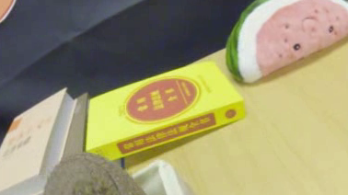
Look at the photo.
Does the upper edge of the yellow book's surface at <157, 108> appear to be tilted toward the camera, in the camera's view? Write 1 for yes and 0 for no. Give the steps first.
Normal (right, down, forward): [-0.26, -0.77, -0.58]
Result: 0
